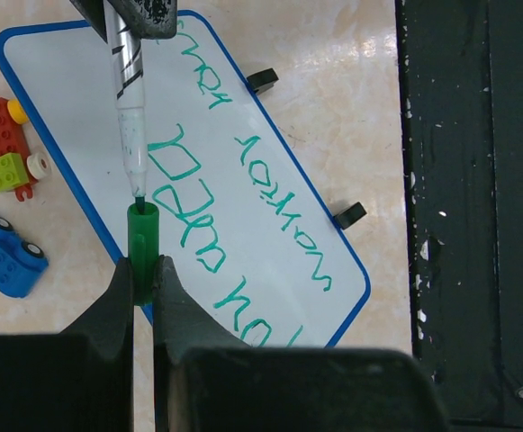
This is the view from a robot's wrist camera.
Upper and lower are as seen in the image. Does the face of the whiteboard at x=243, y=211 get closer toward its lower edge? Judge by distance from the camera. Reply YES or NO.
YES
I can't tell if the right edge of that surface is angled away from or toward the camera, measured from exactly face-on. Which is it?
away
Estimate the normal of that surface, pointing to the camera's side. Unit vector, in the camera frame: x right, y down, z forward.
(0.69, -0.36, -0.63)
